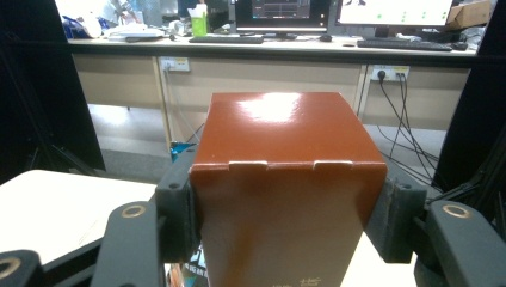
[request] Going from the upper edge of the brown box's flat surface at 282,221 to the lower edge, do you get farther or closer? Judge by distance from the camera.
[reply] farther
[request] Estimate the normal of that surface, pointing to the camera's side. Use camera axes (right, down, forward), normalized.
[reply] (0.05, 0.54, -0.84)
